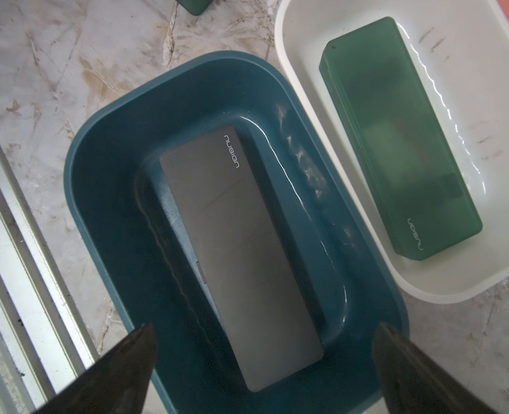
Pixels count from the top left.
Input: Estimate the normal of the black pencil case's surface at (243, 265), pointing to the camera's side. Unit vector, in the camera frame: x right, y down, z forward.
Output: [0.00, -0.05, -1.00]
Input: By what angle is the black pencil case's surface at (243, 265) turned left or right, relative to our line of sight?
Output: 2° left
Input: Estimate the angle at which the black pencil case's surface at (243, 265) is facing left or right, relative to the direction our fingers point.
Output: 3° right
